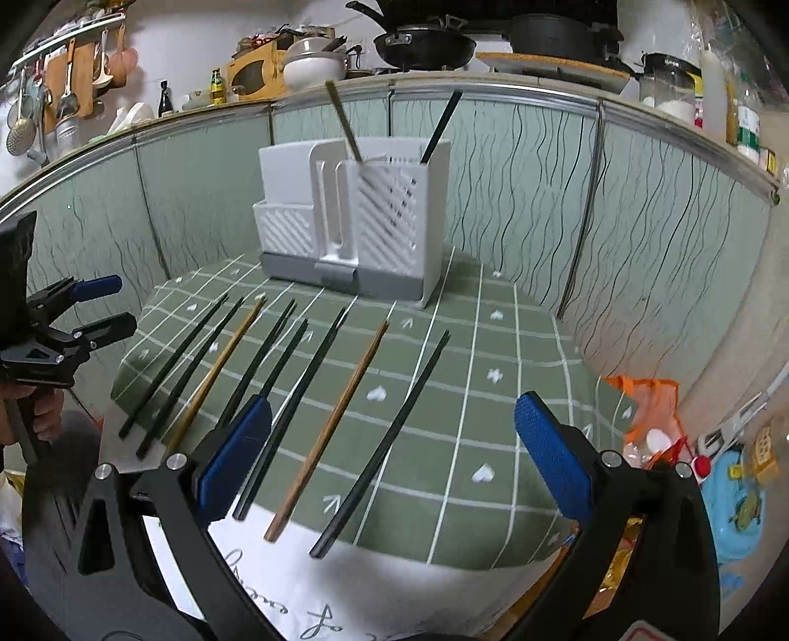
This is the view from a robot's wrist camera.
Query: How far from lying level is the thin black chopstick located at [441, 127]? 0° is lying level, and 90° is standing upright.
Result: 52 deg
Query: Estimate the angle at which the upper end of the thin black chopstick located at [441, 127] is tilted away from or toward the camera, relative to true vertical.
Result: toward the camera by 34 deg
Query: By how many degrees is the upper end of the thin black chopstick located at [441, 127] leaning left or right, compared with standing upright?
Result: right by 22 deg
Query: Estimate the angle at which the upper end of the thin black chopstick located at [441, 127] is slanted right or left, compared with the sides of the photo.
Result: right by 26 deg
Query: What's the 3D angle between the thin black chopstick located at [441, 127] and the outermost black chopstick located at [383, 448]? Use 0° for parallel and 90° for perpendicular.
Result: 67 deg
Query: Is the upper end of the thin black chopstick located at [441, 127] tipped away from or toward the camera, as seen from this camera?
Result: toward the camera
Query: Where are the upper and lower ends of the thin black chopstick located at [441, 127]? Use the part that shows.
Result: [459, 90] and [423, 164]
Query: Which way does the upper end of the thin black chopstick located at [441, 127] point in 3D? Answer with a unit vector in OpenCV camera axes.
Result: (0.24, -0.26, -0.94)
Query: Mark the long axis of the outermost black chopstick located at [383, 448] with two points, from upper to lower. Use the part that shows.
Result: [447, 330] and [314, 558]
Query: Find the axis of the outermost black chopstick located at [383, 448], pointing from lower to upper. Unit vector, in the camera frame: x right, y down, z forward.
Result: (0.43, -0.58, 0.69)
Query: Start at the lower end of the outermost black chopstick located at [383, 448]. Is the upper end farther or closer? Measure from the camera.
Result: farther
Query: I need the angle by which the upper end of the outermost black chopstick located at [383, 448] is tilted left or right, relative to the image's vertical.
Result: right by 30 deg
